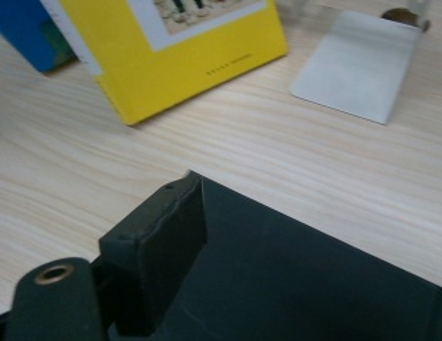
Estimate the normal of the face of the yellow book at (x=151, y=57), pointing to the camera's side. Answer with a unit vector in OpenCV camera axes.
x=0.39, y=0.35, z=-0.85
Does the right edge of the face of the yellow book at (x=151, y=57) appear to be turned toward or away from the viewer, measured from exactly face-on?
away
